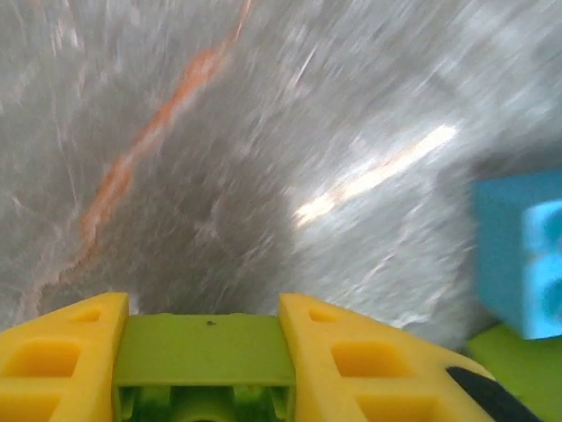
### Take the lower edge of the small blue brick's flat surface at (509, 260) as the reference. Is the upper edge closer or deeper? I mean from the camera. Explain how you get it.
Normal (right, down, forward): (-0.97, 0.16, -0.16)
Result: closer

